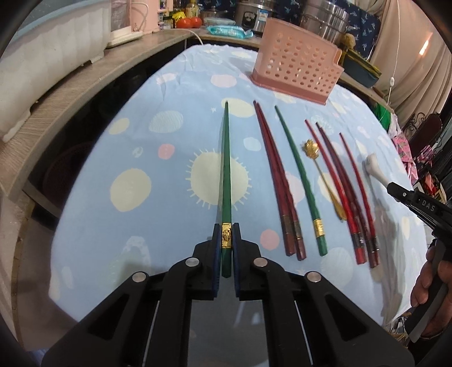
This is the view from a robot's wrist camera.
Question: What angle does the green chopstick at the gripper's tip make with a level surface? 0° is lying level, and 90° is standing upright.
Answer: 10 deg

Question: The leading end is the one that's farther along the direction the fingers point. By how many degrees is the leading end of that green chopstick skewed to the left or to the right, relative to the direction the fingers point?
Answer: 0 deg

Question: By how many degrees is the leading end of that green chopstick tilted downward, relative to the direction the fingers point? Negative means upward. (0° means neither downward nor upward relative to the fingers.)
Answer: -33

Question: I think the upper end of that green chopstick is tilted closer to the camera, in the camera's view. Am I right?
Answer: no

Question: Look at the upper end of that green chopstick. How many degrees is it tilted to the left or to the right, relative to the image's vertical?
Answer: left by 1 deg

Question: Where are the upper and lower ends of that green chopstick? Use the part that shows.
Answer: column 225, row 101 and column 227, row 277

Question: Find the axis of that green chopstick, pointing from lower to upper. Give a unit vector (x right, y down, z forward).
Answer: (-0.01, -0.75, 0.66)

